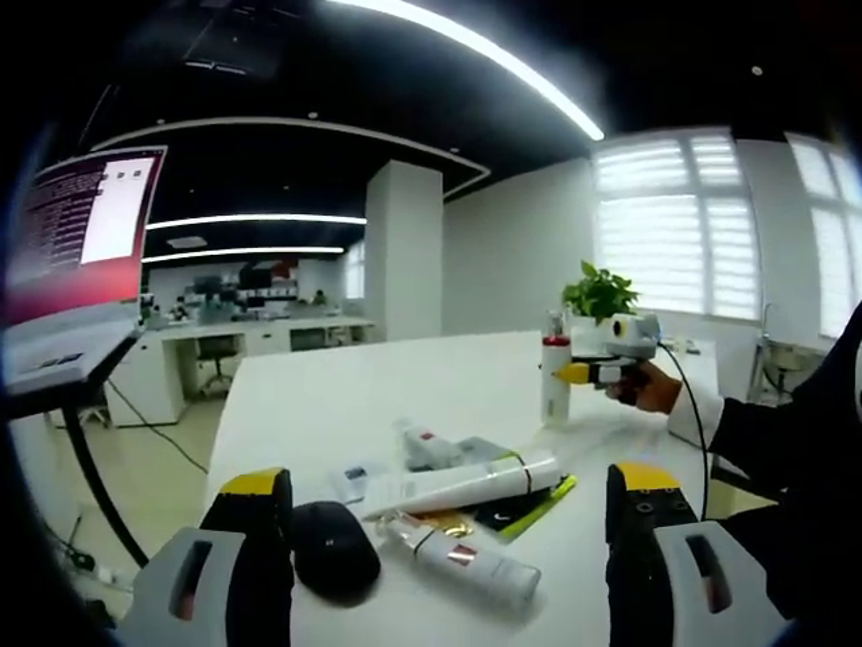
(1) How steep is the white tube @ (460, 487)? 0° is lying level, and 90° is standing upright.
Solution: 8°
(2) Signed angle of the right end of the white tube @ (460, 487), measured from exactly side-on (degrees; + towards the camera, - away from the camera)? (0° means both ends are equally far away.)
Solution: 0
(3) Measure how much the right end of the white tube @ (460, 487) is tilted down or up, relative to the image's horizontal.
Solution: 9° up
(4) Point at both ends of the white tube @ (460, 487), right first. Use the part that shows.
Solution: (559, 465) and (360, 497)
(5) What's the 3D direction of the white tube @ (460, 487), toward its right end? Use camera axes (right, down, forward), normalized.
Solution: (0.99, -0.15, -0.01)
